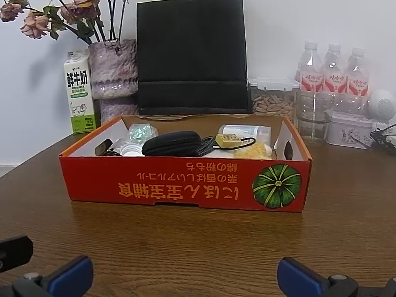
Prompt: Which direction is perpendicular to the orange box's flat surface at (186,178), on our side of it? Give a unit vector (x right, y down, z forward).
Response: (-0.14, 0.37, -0.92)

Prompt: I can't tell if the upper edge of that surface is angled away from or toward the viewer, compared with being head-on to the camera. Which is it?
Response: toward

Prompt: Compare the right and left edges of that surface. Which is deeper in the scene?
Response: left

